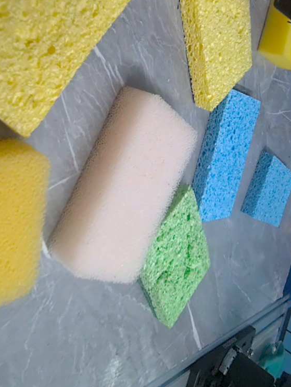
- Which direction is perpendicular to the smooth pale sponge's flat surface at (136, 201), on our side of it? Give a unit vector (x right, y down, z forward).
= x=0.73, y=0.36, z=-0.59
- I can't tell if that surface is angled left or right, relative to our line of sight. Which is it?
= right
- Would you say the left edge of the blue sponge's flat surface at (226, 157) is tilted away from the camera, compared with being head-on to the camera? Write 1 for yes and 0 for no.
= 0
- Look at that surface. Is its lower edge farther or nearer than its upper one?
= farther
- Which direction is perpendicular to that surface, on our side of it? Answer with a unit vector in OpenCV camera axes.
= x=0.74, y=0.36, z=-0.56
